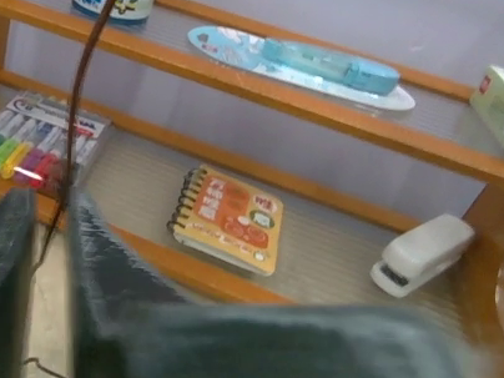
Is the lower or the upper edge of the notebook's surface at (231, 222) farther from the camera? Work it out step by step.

Normal (right, down, forward): (0.38, -0.77, -0.51)
Result: the upper edge

